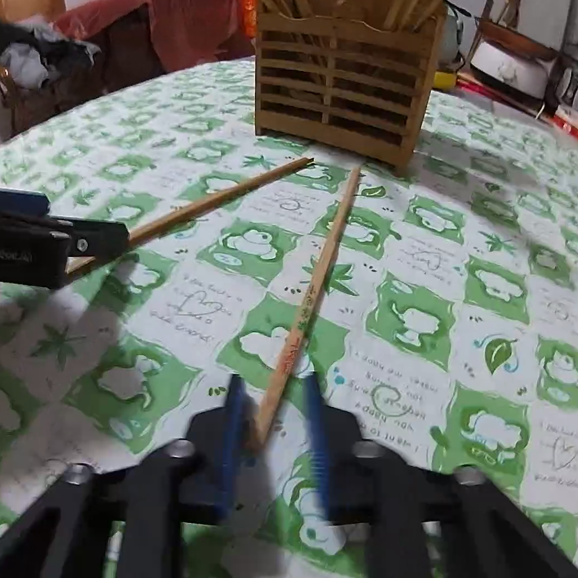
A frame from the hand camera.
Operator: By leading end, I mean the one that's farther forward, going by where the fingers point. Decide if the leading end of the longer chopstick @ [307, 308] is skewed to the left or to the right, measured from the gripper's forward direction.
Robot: To the right
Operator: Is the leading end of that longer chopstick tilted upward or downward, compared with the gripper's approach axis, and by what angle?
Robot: Upward by 33 degrees
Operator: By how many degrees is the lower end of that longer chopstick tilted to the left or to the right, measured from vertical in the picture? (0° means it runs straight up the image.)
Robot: To the left by 21 degrees
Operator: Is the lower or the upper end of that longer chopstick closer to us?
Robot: The lower end
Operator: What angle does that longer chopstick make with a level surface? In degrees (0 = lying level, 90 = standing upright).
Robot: 1 degree
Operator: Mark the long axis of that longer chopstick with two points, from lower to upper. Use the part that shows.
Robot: [251, 447] and [359, 167]
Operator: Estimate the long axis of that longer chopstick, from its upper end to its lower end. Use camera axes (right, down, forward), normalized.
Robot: [-0.31, 0.68, -0.66]
